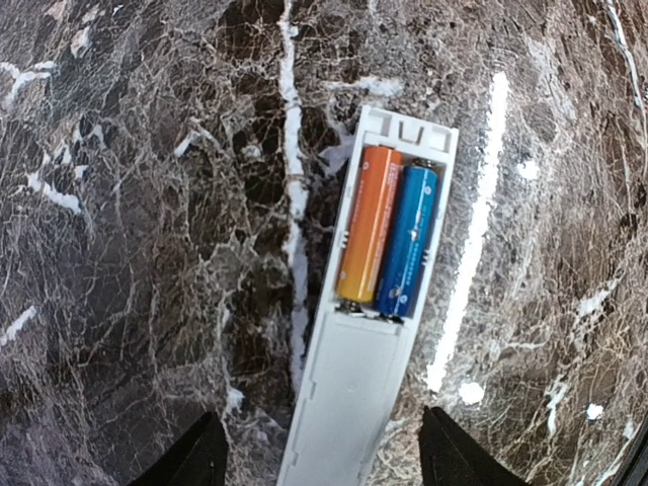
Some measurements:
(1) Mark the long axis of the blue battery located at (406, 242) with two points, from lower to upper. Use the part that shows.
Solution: (389, 315) and (421, 167)
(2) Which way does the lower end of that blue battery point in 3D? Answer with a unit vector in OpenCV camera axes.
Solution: x=-0.21, y=0.98, z=0.03
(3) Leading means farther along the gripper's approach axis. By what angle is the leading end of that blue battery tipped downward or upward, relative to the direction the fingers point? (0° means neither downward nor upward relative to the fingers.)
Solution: 68° upward
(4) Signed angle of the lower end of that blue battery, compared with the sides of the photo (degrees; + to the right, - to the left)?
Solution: -12
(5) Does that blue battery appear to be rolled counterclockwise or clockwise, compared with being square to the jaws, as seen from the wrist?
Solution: Clockwise
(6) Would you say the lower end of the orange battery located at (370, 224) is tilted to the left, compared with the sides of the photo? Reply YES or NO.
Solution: YES
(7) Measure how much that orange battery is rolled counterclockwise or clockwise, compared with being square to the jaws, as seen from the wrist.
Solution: 14° clockwise
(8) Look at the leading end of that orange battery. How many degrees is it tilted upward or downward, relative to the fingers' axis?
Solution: 69° upward
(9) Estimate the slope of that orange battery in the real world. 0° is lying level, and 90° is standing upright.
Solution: 0°
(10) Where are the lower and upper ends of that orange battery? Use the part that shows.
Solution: (353, 301) and (385, 147)
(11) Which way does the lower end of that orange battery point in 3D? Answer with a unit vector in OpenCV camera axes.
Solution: x=-0.20, y=0.98, z=0.04
